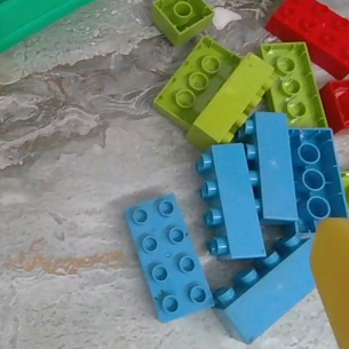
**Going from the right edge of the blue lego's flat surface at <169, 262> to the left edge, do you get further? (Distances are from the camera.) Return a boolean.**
False

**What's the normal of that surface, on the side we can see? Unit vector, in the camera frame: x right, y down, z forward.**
(0.15, -0.23, -0.96)

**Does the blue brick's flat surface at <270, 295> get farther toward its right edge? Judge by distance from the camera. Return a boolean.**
True

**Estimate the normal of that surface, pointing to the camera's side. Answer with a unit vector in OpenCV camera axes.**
(0.16, -0.21, -0.96)

